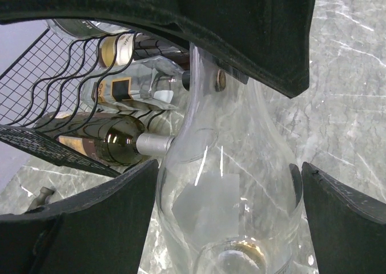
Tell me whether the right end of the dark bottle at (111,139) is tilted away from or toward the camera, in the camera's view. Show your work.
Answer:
Ends: right (172,148); left (35,128)
Axis, left to right (right, down, forward): [0.88, 0.11, -0.45]
Result: Toward the camera.
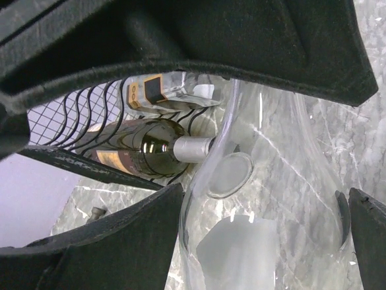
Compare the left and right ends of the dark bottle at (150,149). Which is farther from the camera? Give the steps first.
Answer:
Ends: left (76,148); right (212,150)
Axis, right to left (right, down, forward): [-0.77, 0.00, 0.64]
Result: The left end.
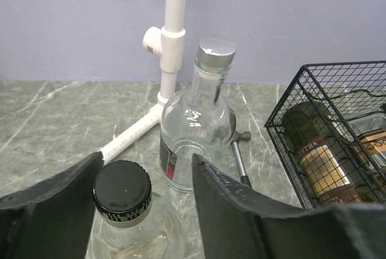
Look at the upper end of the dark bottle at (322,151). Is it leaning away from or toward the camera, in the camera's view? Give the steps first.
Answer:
Ends: upper (295,105); lower (352,205)
Axis, lower to upper (right, down, forward): [-0.17, -0.81, 0.57]
Result: Away from the camera.
